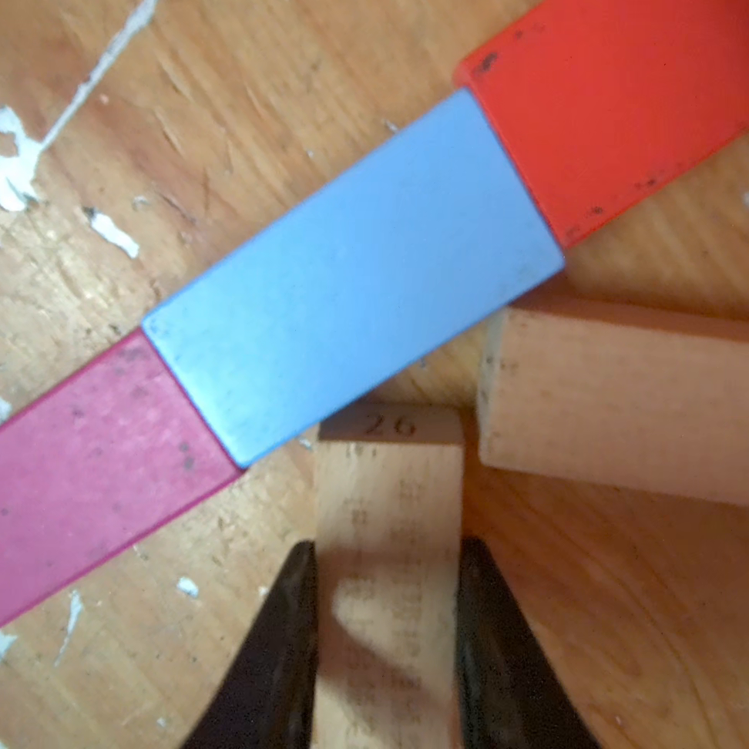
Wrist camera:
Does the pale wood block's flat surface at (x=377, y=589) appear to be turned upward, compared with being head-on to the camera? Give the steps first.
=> Normal (right, down, forward): (-0.05, 0.33, -0.94)
Result: No.
